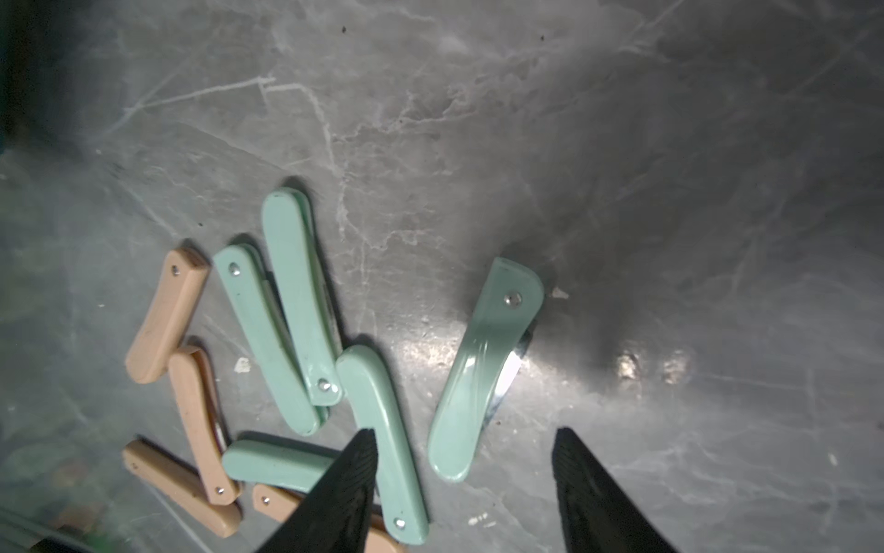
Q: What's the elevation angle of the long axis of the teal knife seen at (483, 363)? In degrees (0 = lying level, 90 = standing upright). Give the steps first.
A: Ends: lower (439, 477); upper (522, 264)
Axis, upper to lower (right, down, forward): x=-0.32, y=0.91, z=0.28
Up: x=-0.33, y=0.23, z=-0.92
Result: 3°
